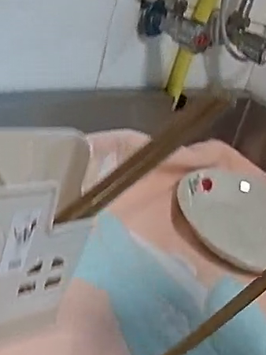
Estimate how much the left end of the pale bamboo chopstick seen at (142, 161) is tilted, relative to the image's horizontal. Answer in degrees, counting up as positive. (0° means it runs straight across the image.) -40
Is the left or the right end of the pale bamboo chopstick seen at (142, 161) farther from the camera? Left
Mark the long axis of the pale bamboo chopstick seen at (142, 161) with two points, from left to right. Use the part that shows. (59, 228) and (223, 92)
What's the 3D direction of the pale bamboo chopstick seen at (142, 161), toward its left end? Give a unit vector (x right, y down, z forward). (-0.64, 0.50, 0.58)
